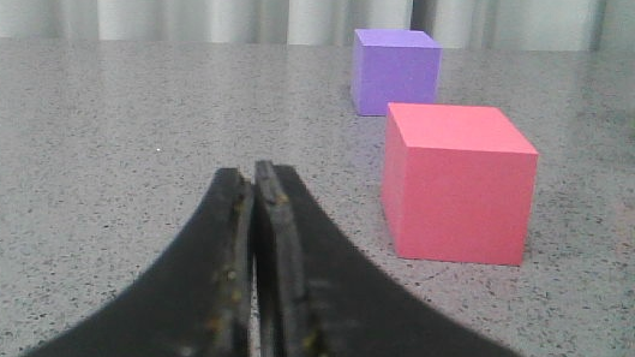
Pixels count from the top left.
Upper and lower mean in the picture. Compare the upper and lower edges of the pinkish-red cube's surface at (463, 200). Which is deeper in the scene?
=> the lower edge
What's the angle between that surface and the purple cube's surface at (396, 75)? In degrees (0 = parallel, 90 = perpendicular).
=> 4 degrees
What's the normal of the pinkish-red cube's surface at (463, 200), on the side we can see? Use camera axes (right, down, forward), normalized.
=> [0.00, 0.46, -0.89]
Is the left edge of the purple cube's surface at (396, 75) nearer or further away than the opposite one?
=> nearer
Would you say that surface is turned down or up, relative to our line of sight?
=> down
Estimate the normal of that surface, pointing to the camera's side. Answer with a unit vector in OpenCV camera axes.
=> [0.07, 0.47, -0.88]
